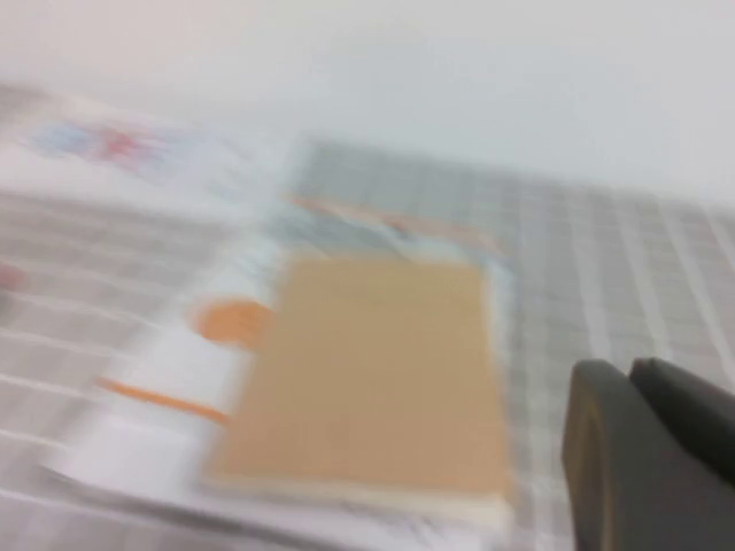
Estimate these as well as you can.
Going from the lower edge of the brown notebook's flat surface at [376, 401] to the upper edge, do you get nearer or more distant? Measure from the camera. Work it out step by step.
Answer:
Normal (right, down, forward): [0.05, -0.84, -0.54]
Result: more distant
